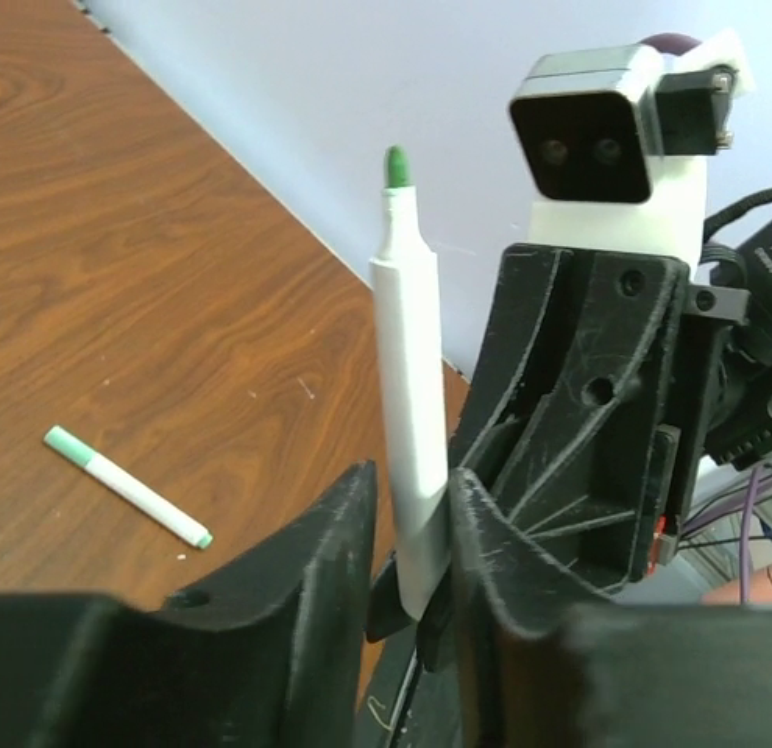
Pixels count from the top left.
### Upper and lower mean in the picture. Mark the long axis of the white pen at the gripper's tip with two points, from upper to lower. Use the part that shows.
398,147 and 424,618

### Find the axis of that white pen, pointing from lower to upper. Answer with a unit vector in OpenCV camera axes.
x=-0.07, y=-0.94, z=-0.34

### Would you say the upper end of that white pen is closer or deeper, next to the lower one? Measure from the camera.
closer

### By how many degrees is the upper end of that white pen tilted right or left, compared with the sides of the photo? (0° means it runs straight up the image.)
3° left

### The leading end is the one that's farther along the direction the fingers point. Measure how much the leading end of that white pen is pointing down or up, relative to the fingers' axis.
62° up

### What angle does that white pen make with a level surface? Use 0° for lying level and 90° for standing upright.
43°

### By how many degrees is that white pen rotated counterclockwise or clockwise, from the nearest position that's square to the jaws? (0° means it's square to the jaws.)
3° counterclockwise

